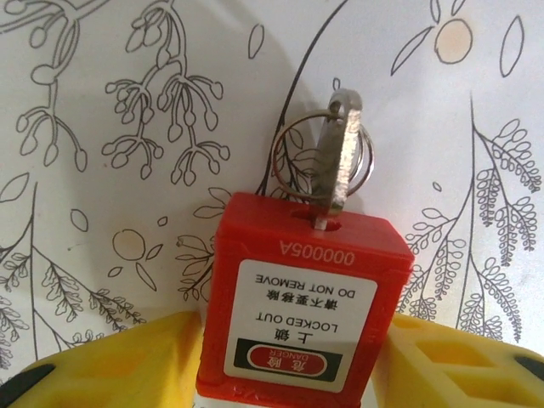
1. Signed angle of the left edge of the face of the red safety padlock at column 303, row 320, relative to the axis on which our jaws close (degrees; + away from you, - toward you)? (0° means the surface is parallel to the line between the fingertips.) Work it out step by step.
Normal (right, down, forward): x=-0.03, y=0.34, z=-0.94
Line between the fingertips: x=1.00, y=-0.02, z=-0.02
Result: 1
